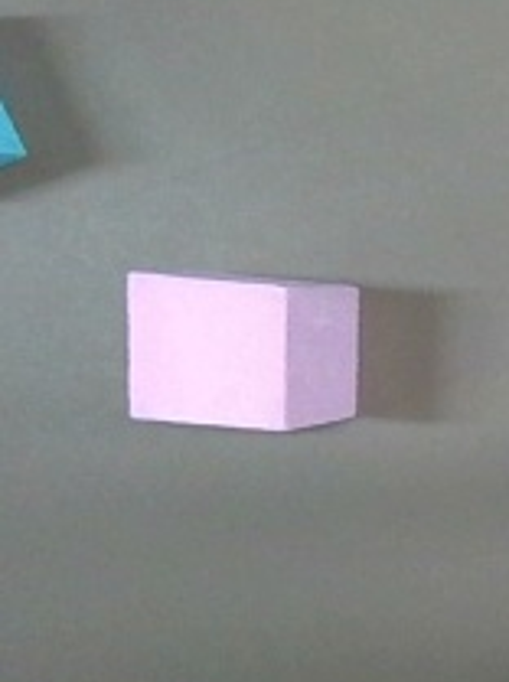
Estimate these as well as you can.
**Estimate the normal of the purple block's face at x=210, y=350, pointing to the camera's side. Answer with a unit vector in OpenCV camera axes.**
x=-0.50, y=0.08, z=-0.86

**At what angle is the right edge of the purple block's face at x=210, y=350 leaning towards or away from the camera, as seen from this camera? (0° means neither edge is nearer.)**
towards by 31°

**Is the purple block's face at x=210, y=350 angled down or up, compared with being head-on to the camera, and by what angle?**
down by 6°

